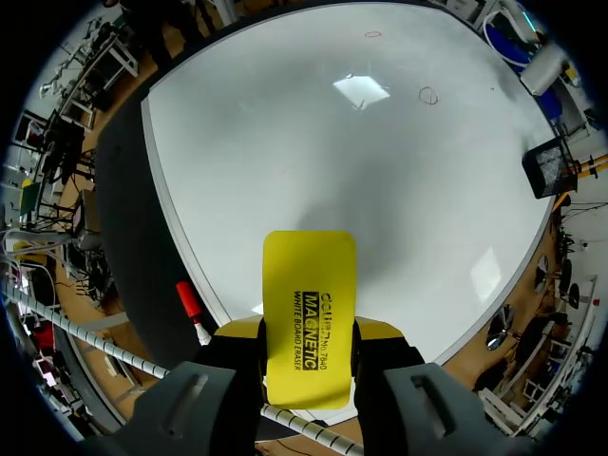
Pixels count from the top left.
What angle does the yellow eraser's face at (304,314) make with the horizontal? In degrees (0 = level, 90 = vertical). 10 degrees.
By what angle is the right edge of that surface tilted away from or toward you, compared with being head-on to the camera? 0 degrees.
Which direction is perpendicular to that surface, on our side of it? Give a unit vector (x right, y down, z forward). (0.00, -0.23, -0.97)
